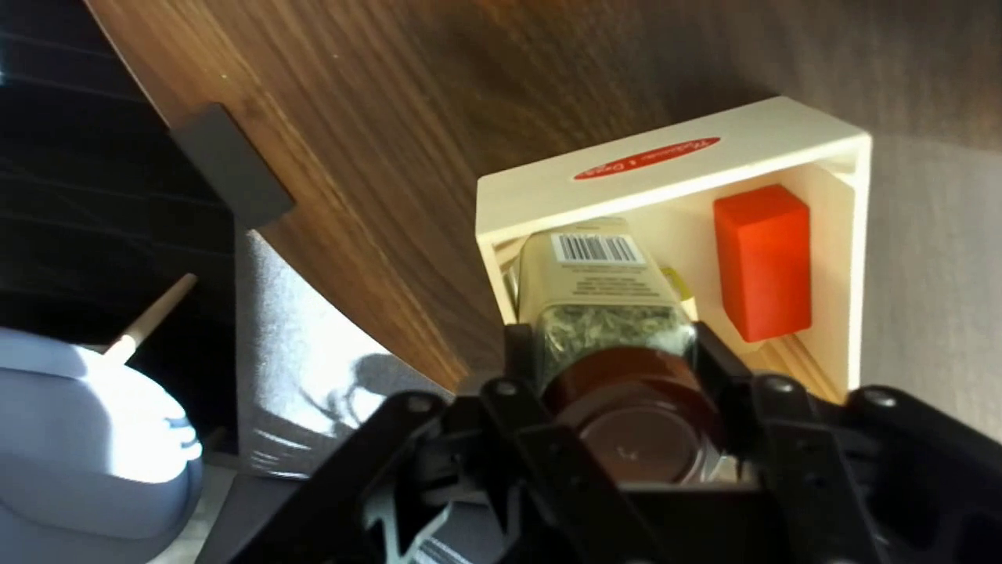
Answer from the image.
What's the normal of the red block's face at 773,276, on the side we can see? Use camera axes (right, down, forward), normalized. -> [-0.01, 0.43, -0.90]
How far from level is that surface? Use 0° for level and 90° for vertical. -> 5 degrees
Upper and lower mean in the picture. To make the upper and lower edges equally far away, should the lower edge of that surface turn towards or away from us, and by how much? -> Turn it towards us by 27 degrees
